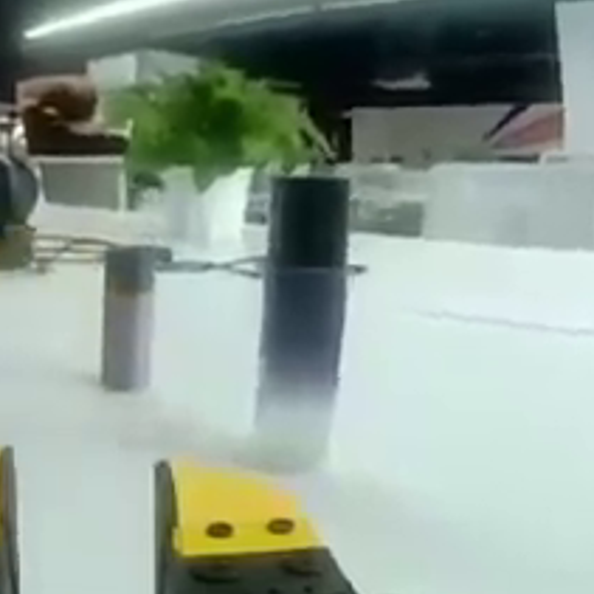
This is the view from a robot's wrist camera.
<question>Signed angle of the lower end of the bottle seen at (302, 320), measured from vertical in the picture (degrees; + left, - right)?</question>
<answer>6</answer>
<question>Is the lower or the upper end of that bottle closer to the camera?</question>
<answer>The upper end</answer>
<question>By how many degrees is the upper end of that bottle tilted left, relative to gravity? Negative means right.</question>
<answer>-1</answer>
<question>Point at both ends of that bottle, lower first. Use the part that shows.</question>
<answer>(283, 464) and (312, 175)</answer>
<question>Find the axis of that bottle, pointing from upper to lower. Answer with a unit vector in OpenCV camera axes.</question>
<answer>[-0.07, 0.98, 0.19]</answer>
